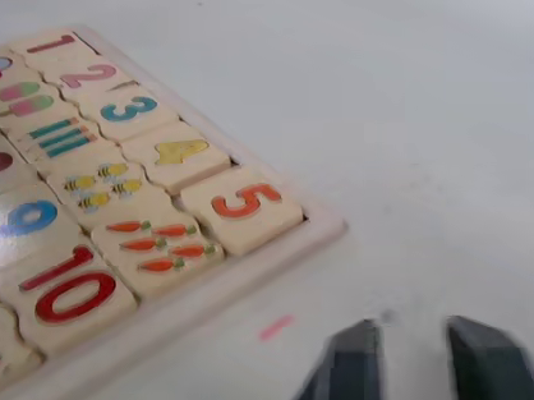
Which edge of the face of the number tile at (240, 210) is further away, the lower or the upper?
upper

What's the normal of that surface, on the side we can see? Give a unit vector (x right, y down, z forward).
[-0.08, -0.78, -0.63]

